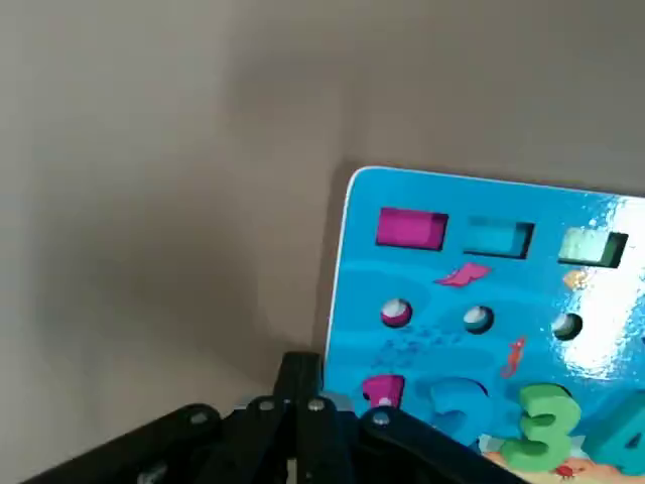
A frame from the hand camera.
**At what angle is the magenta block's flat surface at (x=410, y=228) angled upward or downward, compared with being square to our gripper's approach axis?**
down by 8°

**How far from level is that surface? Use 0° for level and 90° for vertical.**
0°

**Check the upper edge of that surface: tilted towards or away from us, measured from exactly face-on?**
towards

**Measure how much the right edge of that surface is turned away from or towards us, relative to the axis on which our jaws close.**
away by 5°

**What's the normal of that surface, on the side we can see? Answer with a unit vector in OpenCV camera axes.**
(0.06, 0.25, -0.97)

